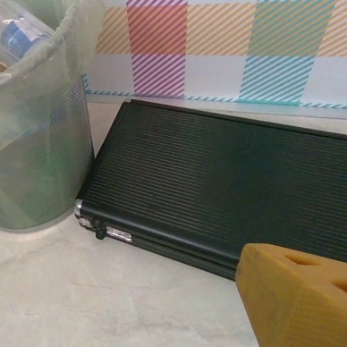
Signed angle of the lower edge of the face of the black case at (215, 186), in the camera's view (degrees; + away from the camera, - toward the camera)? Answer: -32
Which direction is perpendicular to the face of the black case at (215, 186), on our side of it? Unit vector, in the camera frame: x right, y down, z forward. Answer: [0.02, -0.55, -0.84]
